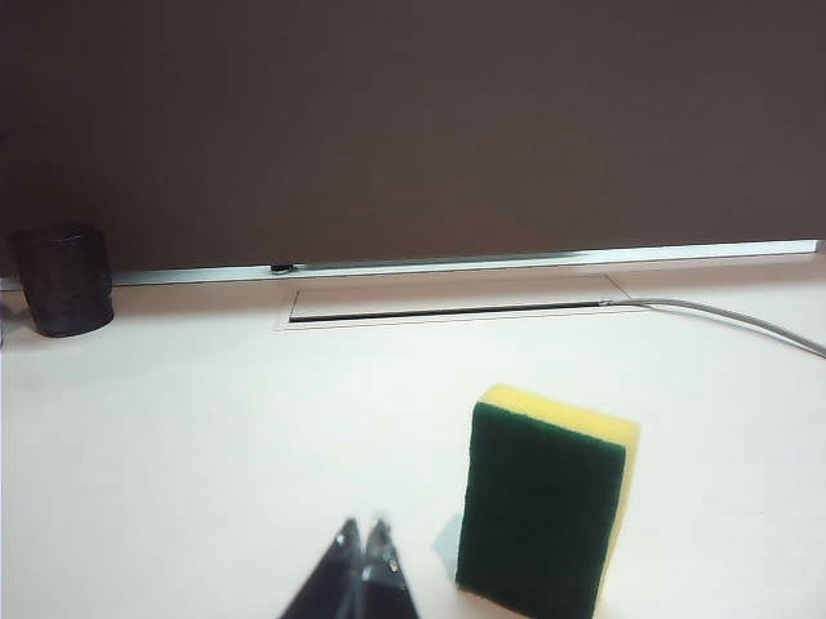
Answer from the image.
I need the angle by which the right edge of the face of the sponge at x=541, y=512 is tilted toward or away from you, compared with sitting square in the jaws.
toward me by 25 deg

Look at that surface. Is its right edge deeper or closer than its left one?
closer

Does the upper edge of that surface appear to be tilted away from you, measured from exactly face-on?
no

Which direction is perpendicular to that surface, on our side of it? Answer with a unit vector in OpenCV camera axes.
(-0.49, 0.21, -0.84)

